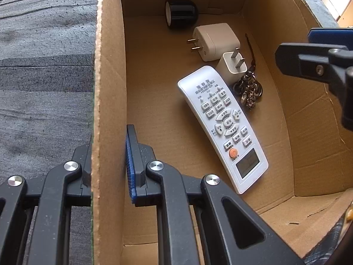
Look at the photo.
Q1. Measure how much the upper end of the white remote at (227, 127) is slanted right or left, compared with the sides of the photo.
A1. left by 28°

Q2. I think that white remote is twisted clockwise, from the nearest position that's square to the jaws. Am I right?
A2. no

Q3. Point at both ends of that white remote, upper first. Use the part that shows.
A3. (192, 71) and (255, 186)

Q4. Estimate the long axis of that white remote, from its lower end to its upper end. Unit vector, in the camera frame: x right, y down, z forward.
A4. (-0.50, -0.86, -0.03)

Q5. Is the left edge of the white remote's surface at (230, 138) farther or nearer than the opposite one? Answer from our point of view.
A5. nearer

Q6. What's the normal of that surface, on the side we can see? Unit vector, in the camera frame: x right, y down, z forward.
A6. (0.24, -0.11, -0.96)

